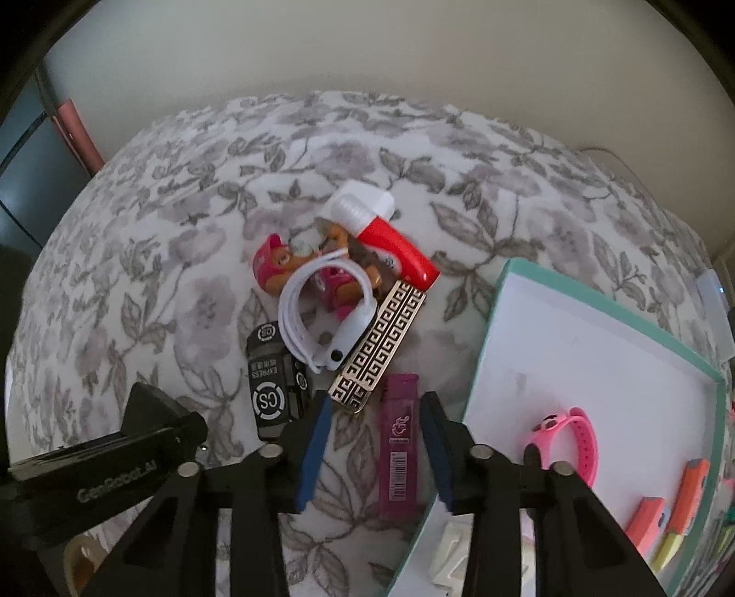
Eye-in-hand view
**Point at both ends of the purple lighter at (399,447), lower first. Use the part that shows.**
(397,519) and (399,373)

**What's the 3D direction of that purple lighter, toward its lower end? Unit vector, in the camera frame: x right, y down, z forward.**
[-0.03, 0.89, -0.45]

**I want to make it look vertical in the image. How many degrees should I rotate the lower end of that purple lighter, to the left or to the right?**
turn it 1° right

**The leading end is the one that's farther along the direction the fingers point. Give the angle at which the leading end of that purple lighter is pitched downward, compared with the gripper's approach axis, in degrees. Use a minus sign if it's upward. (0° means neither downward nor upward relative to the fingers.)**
-53

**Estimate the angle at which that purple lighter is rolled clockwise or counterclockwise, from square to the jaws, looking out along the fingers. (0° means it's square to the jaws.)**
1° CW

